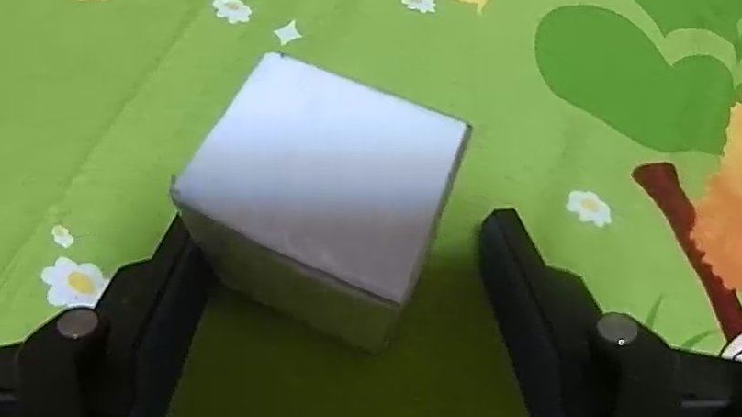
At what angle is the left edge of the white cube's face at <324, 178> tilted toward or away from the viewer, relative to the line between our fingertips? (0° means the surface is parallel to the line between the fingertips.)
1° toward.
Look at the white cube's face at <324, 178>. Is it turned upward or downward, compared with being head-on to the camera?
Up.
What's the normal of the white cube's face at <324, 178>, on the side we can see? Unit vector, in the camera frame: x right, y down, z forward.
(0.05, -0.32, -0.94)
